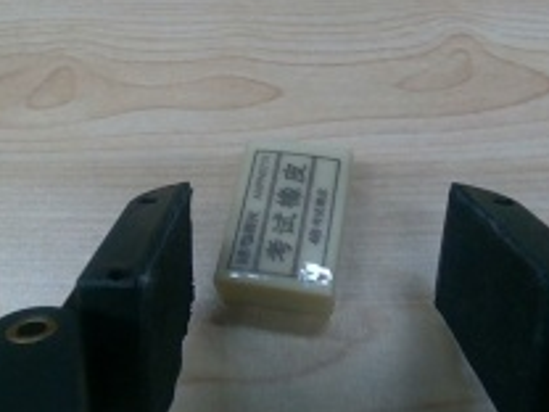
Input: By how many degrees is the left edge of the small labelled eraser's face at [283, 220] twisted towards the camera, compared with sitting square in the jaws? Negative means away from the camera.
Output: -5
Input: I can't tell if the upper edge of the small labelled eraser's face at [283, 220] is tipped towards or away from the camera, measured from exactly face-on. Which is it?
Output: Away
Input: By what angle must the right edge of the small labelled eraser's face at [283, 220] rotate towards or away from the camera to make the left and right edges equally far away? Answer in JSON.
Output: {"turn": "away", "degrees": 3}
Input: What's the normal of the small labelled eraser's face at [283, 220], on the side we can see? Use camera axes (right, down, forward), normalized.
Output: (-0.06, -0.50, -0.86)
